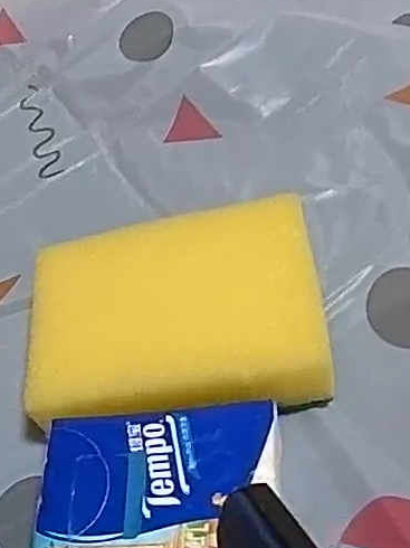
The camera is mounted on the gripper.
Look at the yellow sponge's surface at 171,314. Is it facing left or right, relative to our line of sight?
left

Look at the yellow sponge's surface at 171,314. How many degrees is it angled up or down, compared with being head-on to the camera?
31° up

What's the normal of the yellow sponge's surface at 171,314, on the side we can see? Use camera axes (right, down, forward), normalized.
x=-0.22, y=-0.55, z=-0.81

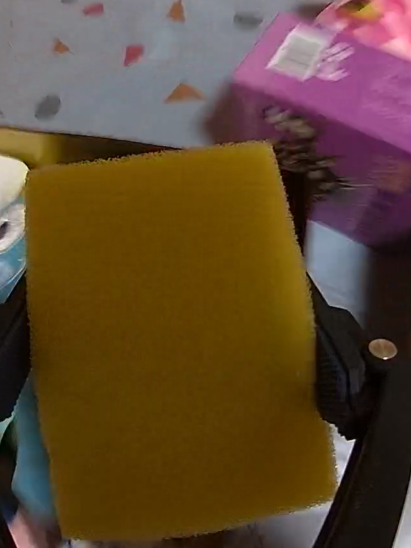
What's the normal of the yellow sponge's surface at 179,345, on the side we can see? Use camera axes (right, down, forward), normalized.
x=0.01, y=-0.14, z=-0.99

